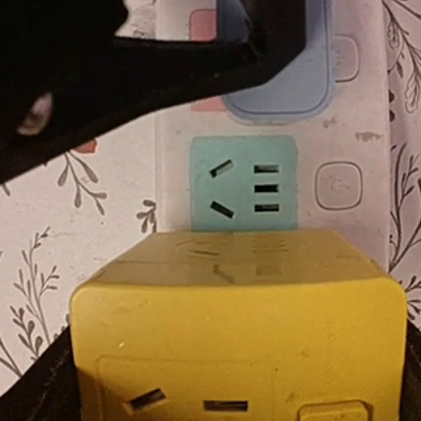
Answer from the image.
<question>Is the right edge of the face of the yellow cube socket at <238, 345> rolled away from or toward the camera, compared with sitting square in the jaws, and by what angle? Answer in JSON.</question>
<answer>{"direction": "toward", "degrees": 1}</answer>
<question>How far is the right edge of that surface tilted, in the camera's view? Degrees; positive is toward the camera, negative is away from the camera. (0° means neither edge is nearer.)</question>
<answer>1</answer>
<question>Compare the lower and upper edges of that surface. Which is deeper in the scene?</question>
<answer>lower</answer>
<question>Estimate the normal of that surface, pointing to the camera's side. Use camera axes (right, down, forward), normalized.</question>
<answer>[-0.09, 0.13, -0.99]</answer>
